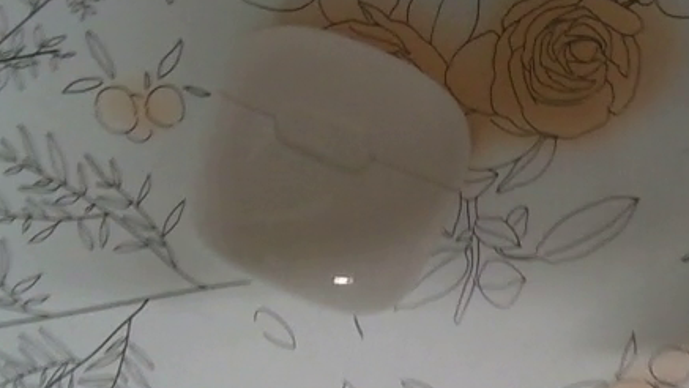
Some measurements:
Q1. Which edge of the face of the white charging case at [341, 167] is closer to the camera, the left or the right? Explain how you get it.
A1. Normal (right, down, forward): (-0.23, 0.06, -0.97)
Result: The right edge

